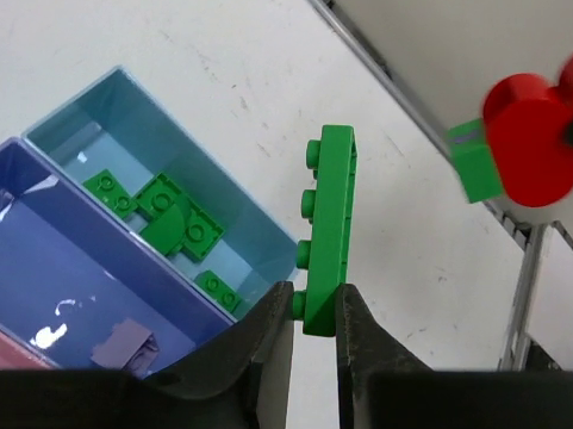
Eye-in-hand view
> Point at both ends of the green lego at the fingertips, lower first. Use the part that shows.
column 315, row 335 and column 341, row 125
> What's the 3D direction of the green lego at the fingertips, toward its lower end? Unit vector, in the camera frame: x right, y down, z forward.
[-0.13, 0.98, -0.16]
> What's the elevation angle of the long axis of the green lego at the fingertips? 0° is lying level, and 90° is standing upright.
13°
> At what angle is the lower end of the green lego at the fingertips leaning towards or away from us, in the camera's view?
8° towards
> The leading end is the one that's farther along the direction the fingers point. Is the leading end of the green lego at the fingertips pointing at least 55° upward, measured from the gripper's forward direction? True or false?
false
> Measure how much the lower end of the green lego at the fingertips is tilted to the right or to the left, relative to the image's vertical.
7° left
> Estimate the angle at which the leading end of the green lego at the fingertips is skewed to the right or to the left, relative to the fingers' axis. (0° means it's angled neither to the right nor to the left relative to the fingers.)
8° right
